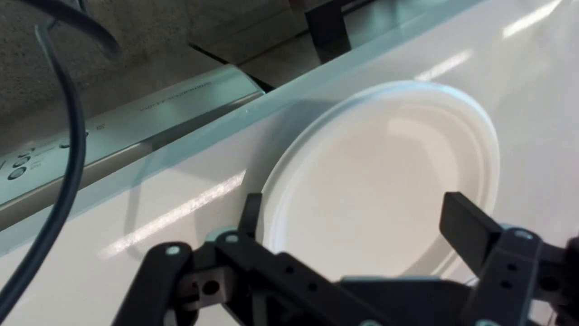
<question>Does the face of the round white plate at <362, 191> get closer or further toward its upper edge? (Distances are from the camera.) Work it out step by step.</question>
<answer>Normal (right, down, forward): [0.35, 0.39, -0.85]
Result: Closer.</answer>
